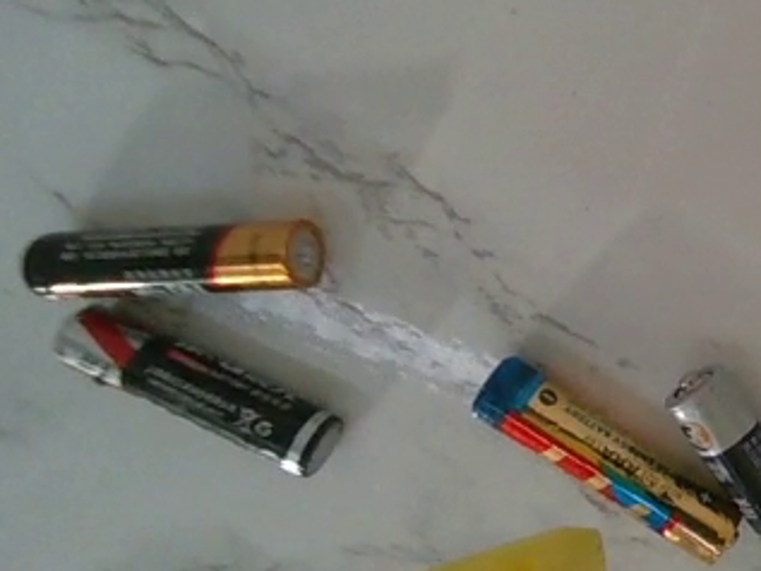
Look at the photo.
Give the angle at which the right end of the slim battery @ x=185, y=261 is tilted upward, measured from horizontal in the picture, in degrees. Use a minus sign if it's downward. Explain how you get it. Ends: right x=325, y=254; left x=22, y=268
Result: 3
